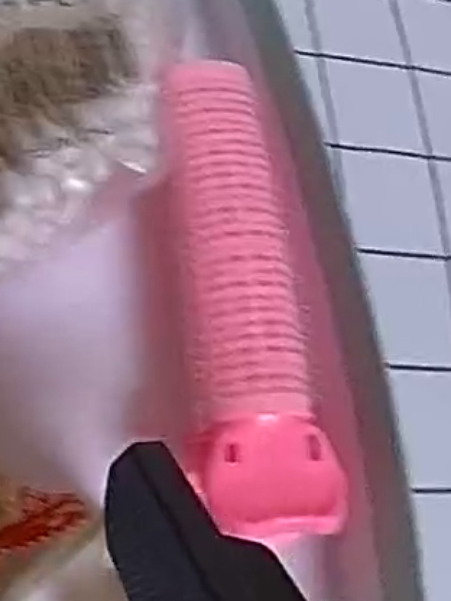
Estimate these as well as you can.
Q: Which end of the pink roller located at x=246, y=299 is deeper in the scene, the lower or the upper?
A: upper
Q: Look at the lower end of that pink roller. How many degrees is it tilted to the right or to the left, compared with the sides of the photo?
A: 8 degrees right
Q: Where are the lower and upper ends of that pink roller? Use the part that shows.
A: x=272, y=542 and x=201, y=58
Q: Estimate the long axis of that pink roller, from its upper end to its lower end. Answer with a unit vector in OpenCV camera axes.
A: x=0.14, y=0.92, z=-0.37
